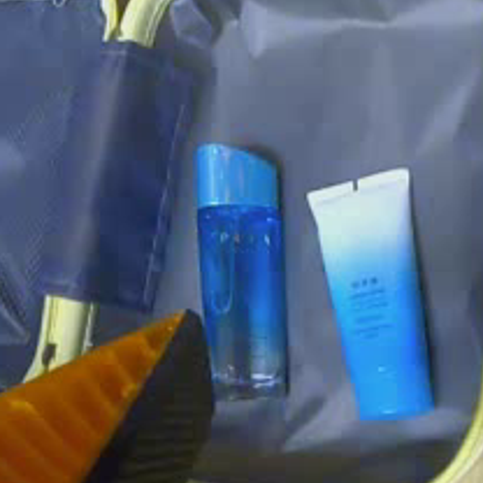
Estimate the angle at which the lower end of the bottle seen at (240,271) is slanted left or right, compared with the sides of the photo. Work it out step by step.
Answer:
Ends: lower (250,397); upper (234,144)
Result: 4° right.
